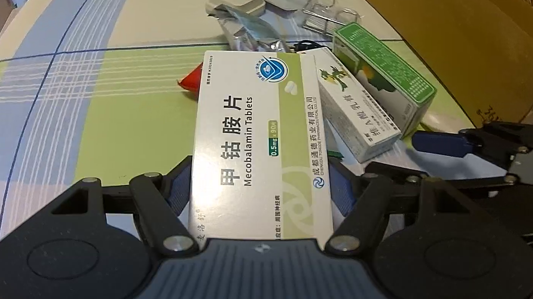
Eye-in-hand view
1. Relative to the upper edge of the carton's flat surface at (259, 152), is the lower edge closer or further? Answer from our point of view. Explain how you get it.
Normal (right, down, forward): x=0.09, y=-0.34, z=-0.94
Result: Closer.
